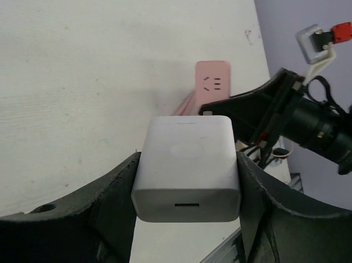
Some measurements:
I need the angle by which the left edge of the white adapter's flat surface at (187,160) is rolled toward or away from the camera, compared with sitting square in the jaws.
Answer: Away by 1 degree.
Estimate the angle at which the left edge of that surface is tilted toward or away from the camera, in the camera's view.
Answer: Away by 3 degrees.
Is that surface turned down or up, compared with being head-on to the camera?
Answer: Up.
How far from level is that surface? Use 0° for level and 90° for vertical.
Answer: 59 degrees.
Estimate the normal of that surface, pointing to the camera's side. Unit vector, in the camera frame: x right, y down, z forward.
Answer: [-0.07, -0.74, -0.67]
